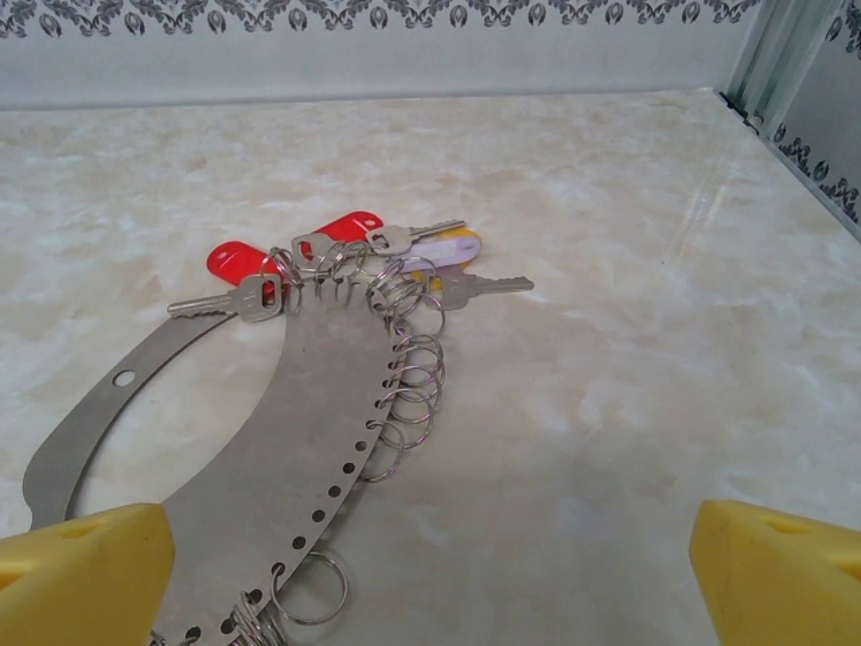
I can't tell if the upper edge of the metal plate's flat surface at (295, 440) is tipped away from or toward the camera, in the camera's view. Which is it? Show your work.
Normal (right, down, forward): (-0.01, -0.69, -0.73)
Result: away
